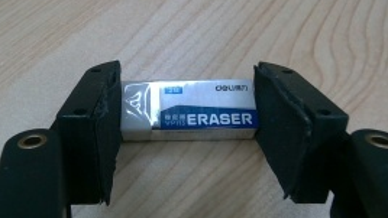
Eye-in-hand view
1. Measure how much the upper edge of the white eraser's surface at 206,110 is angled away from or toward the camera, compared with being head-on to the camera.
Away from the camera by 23 degrees.
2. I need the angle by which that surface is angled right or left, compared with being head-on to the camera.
Right by 10 degrees.
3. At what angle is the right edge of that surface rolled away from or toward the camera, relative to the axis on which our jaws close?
Away from the camera by 3 degrees.
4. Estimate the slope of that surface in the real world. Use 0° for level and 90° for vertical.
3 degrees.
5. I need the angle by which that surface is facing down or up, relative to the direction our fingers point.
Up by 43 degrees.
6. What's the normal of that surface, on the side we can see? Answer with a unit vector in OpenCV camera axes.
(0.13, -0.39, -0.91)
